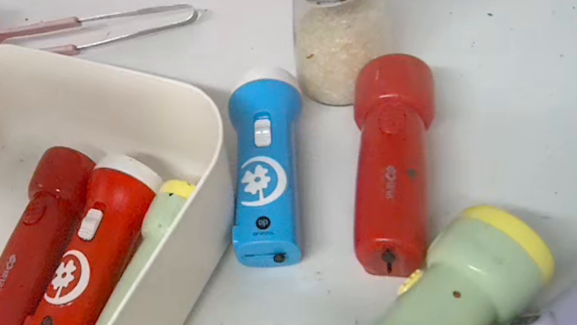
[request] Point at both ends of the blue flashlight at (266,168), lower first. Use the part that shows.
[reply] (266,267) and (266,69)
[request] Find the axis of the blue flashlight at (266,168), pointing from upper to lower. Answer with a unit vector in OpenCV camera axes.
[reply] [0.02, 0.83, -0.56]
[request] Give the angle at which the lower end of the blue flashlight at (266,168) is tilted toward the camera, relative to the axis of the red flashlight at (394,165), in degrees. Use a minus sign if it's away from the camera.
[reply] -2
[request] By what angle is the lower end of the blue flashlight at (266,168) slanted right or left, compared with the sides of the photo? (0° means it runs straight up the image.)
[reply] 0 degrees
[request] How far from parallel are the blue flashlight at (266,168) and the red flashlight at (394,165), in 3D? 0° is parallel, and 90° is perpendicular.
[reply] 9 degrees
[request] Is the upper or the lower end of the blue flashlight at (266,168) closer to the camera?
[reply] lower
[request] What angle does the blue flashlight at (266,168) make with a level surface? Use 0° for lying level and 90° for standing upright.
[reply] 7 degrees
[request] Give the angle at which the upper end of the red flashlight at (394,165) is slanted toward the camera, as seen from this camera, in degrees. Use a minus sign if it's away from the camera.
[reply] -38
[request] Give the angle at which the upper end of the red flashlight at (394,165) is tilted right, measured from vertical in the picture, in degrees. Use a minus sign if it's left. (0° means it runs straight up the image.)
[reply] 2
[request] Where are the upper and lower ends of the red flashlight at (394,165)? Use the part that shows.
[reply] (398,53) and (390,275)
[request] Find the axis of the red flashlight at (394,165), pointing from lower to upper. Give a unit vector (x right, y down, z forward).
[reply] [0.13, -0.80, 0.59]
